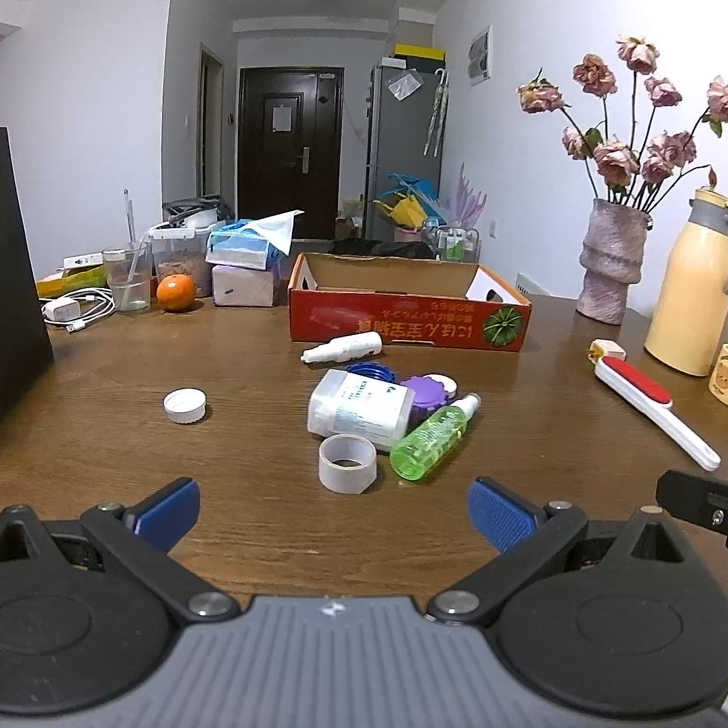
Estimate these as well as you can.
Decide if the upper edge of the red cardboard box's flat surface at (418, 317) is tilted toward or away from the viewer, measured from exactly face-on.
Toward.
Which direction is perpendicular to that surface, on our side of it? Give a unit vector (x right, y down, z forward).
x=0.07, y=0.48, z=-0.87
